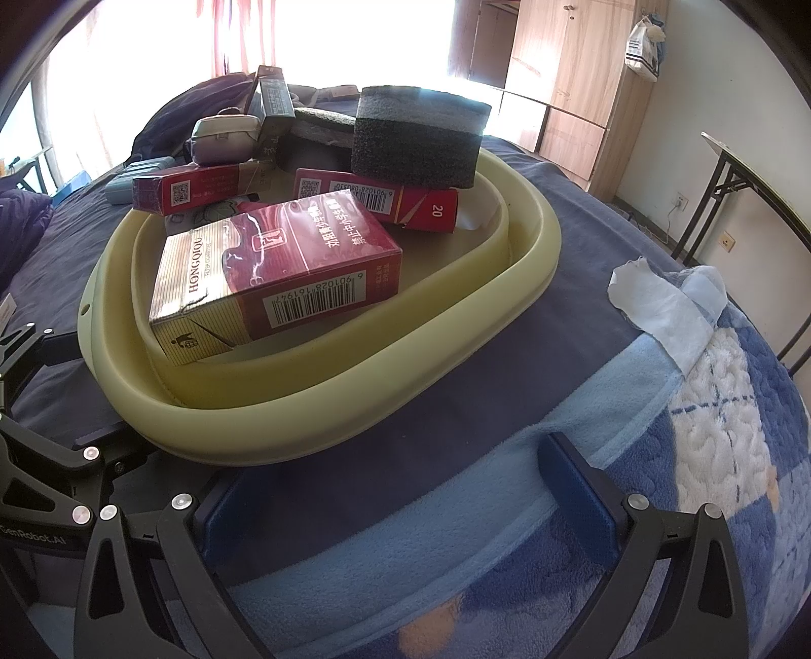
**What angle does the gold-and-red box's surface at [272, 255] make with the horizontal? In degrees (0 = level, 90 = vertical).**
5 degrees

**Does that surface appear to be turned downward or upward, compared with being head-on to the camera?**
Up

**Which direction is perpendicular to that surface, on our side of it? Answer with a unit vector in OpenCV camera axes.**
[0.09, -0.62, -0.78]

